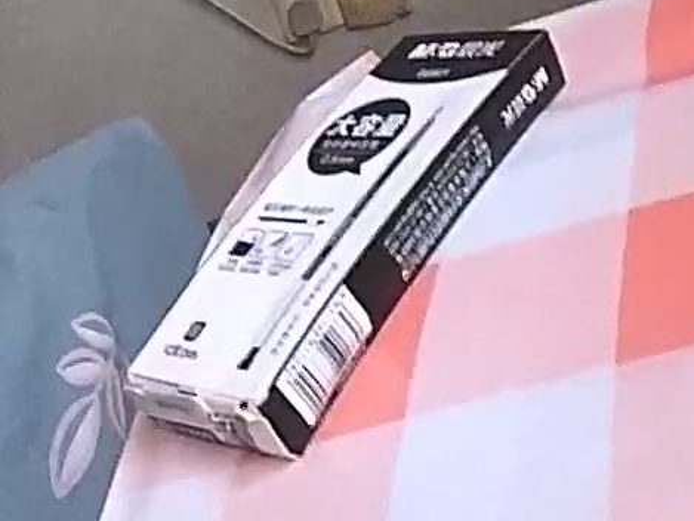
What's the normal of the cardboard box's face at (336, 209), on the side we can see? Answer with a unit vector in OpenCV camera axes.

x=-0.45, y=-0.73, z=-0.51

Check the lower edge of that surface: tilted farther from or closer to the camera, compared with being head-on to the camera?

closer

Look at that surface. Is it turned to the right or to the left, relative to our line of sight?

left

